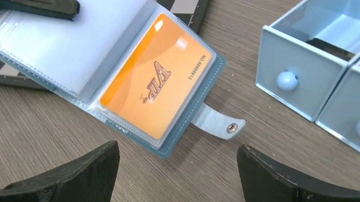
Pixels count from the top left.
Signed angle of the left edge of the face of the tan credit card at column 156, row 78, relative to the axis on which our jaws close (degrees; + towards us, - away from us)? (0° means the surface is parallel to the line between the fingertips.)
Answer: 19
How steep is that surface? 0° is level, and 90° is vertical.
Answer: 45 degrees
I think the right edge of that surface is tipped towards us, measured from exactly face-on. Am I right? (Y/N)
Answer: N
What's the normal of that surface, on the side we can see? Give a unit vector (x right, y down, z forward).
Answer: (0.32, -0.01, -0.95)
